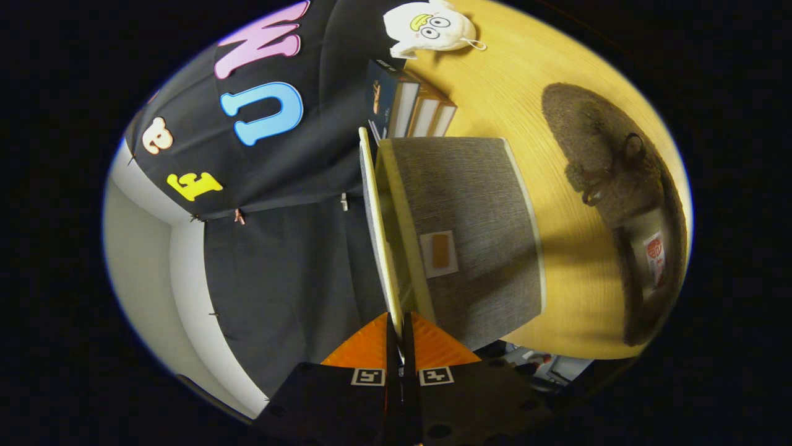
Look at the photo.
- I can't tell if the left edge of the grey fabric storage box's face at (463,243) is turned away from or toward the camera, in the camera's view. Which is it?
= toward
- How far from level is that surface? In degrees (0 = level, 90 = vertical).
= 87°
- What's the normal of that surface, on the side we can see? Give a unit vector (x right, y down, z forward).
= x=0.22, y=-0.16, z=-0.96
